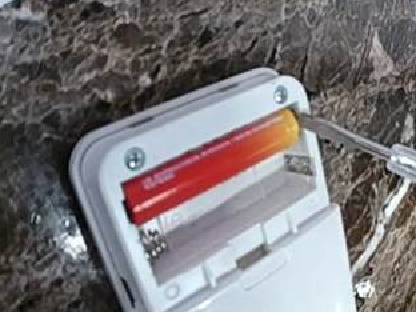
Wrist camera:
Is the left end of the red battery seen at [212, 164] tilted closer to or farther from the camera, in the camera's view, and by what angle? 30° closer to the camera
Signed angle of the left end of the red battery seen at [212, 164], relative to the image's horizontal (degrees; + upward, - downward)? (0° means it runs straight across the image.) -27
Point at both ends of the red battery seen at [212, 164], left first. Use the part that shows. [126, 208] and [298, 120]
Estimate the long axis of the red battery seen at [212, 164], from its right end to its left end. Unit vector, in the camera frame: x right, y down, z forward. (-0.79, 0.39, -0.48)
